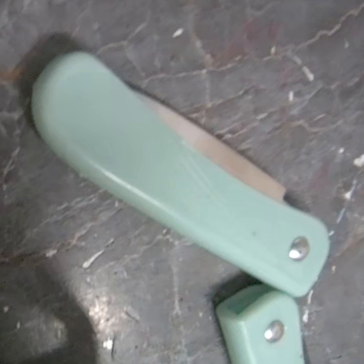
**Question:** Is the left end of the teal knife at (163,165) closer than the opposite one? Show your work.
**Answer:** Ends: left (37,80); right (324,274)
Axis, right to left (right, down, forward): x=-0.66, y=-0.47, z=-0.58
Result: yes

